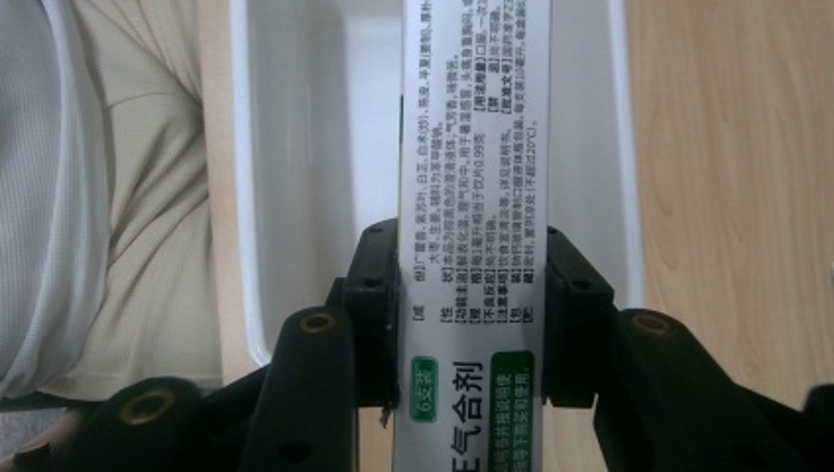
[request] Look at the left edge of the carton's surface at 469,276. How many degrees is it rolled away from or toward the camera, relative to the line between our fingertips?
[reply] 0 deg
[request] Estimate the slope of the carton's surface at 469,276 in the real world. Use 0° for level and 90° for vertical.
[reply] 6 deg
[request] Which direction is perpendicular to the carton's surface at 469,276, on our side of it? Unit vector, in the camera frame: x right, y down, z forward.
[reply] (0.00, -0.03, -1.00)
